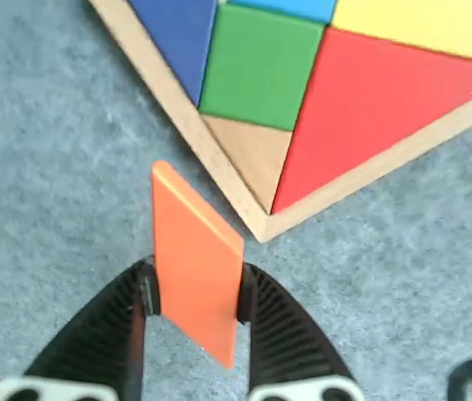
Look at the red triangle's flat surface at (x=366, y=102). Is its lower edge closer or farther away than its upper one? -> farther away
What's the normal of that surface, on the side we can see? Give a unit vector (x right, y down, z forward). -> x=0.05, y=0.43, z=-0.90
